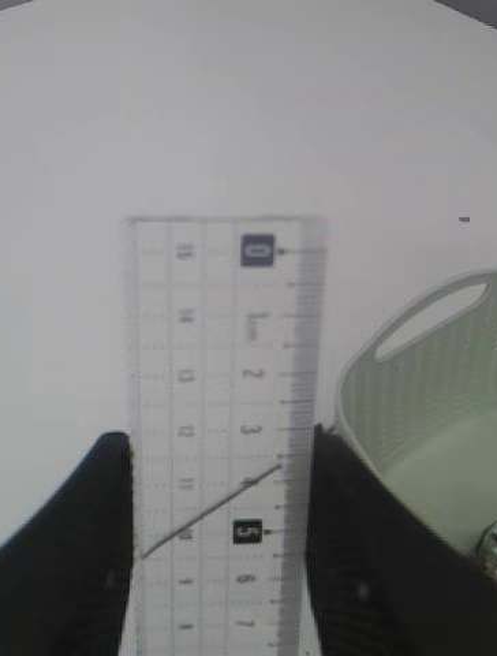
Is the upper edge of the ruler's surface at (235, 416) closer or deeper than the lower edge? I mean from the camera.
closer
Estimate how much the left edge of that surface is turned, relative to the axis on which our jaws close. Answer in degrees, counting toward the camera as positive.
4
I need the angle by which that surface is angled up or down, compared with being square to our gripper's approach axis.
5 degrees up
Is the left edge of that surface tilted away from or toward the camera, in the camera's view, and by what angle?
7 degrees toward the camera
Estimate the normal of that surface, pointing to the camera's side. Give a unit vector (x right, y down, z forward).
x=0.13, y=0.30, z=-0.94
